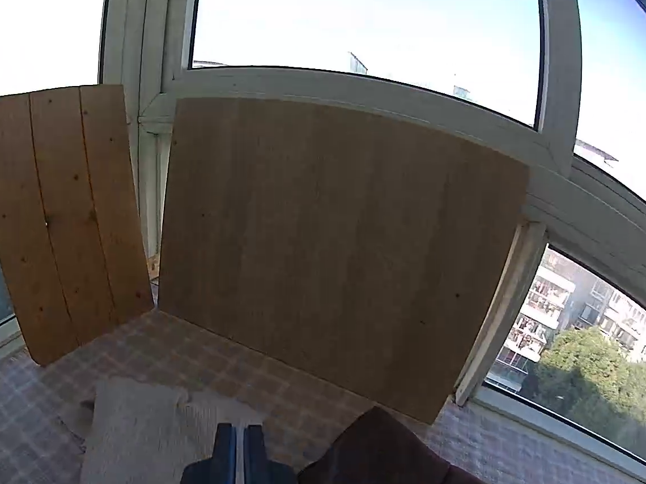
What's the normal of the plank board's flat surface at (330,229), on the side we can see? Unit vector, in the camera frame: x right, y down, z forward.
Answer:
x=-0.32, y=0.22, z=-0.92
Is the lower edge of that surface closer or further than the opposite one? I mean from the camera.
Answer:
Further.
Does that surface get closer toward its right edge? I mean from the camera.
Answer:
Yes.
